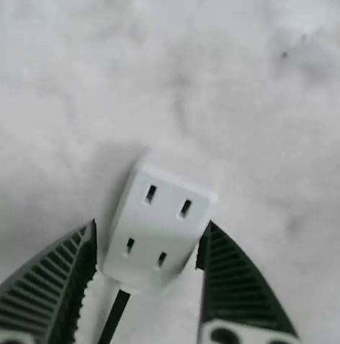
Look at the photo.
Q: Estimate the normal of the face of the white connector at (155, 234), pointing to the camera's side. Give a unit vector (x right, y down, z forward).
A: [0.06, 0.40, -0.92]
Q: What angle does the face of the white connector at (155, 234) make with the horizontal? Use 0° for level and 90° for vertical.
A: 7 degrees
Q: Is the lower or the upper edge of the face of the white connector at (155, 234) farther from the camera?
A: Lower
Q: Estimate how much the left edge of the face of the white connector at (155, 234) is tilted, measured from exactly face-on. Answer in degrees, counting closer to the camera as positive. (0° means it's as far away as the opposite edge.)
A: 1
